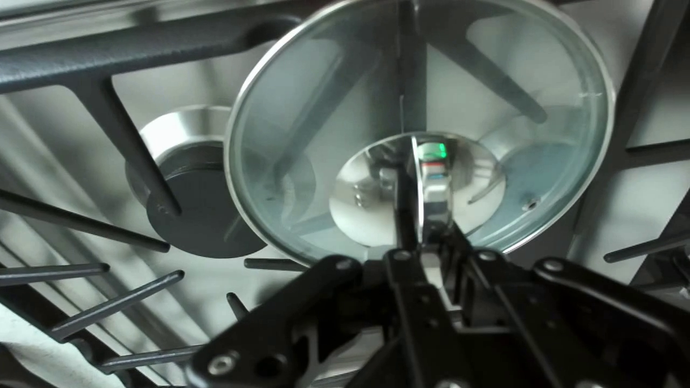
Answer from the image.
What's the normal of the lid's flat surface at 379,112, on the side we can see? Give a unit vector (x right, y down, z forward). [0.11, 0.61, -0.78]
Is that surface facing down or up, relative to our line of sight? down
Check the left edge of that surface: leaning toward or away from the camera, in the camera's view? toward the camera
